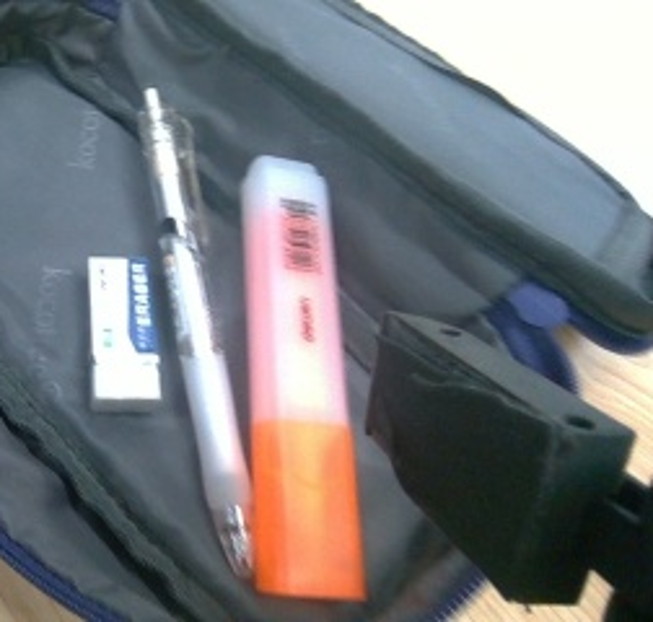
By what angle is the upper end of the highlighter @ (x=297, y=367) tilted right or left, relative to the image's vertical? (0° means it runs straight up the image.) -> 5° left.
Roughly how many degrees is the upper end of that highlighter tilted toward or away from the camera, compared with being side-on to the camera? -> 22° away from the camera.
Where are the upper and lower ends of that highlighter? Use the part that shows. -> (x=279, y=154) and (x=314, y=598)
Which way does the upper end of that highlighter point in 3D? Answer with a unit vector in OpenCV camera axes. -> [-0.09, -0.91, 0.41]
